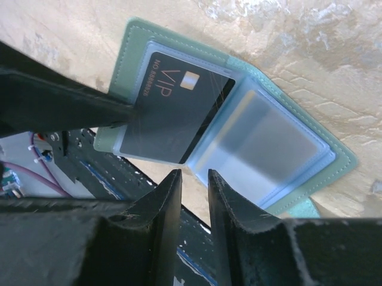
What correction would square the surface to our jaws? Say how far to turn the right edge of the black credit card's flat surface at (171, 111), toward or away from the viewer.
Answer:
turn it 11 degrees toward the viewer
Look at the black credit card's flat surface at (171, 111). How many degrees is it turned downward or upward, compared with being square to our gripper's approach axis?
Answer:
1 degree up
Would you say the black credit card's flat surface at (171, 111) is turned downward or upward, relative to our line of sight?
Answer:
down
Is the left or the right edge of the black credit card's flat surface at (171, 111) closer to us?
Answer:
left
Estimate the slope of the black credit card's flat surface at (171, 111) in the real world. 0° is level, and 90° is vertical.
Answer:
52 degrees
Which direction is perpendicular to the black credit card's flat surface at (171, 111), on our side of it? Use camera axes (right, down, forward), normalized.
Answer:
[0.17, 0.73, -0.66]
